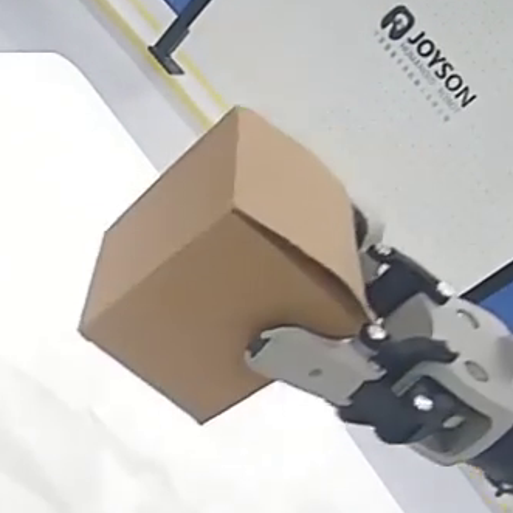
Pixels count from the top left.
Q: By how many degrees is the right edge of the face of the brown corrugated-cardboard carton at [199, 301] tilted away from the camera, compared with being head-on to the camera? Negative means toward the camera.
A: -3
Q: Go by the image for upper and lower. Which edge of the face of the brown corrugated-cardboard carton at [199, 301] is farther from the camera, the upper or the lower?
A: lower
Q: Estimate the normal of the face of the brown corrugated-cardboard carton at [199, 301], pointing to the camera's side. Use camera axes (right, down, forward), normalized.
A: [0.00, 0.55, -0.84]
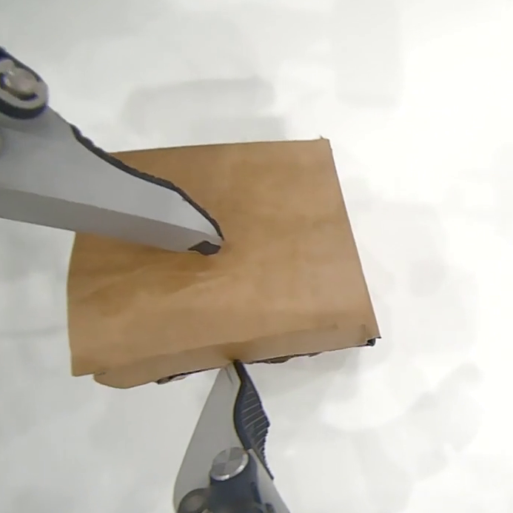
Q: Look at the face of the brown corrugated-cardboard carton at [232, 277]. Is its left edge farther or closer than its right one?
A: farther
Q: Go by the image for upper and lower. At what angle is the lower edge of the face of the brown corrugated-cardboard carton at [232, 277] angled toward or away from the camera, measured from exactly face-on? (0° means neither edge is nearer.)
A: 26° toward
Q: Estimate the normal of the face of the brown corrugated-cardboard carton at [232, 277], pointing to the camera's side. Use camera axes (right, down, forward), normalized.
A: [-0.22, -0.47, -0.86]
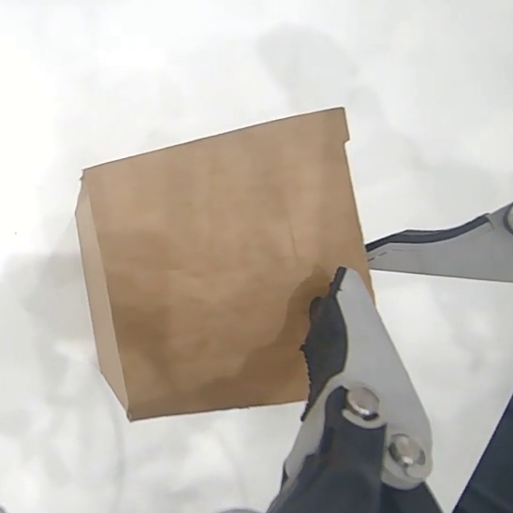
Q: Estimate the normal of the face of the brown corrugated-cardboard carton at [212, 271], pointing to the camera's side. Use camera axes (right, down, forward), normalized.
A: [0.18, -0.02, -0.98]
